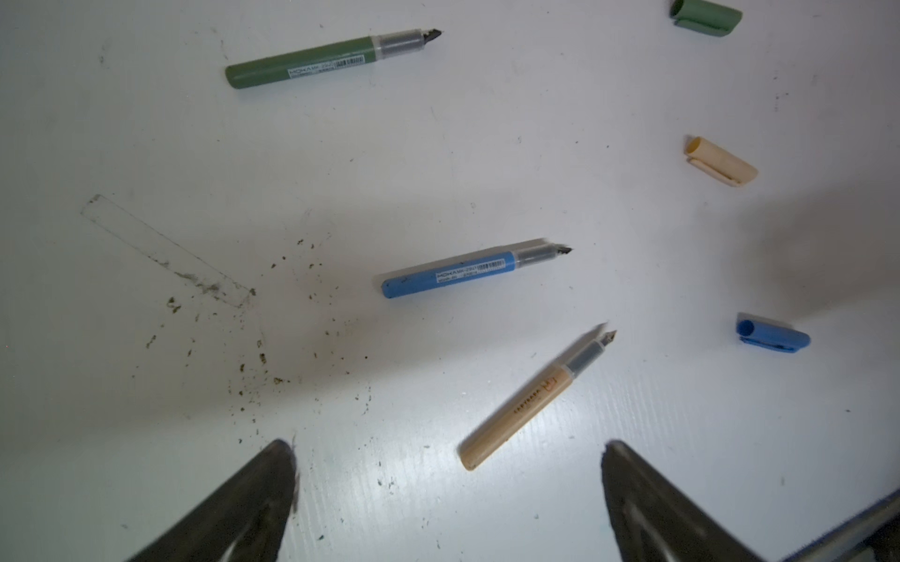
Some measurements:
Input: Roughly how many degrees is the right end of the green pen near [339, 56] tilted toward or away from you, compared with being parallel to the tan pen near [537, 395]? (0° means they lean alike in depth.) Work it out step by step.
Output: Ends: right [441, 33]; left [228, 81]
Axis, left to right (right, down, forward): [0.90, -0.36, 0.23]
Other ends: right [614, 330]; left [461, 461]
Other axis, left to right: [0.82, -0.55, 0.19]
Result: toward me by 5 degrees
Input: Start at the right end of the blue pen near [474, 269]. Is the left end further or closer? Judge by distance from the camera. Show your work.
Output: Ends: left [382, 291]; right [570, 245]
Axis, right to left (right, down, forward): [-0.95, 0.22, -0.21]
Result: closer
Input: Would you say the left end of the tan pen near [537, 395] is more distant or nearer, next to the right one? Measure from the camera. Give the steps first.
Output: Ends: left [461, 461]; right [614, 330]
Axis, right to left (right, down, forward): [-0.82, 0.55, -0.19]
Result: nearer
